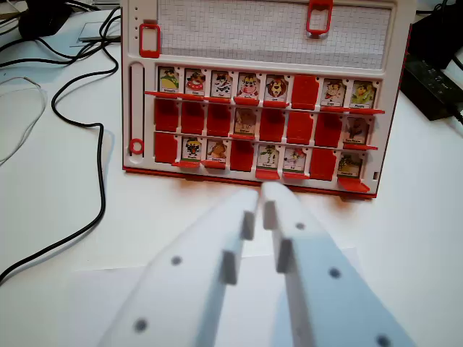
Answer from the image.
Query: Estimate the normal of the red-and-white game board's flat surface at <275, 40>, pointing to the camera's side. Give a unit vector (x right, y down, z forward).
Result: x=-0.12, y=0.24, z=-0.96
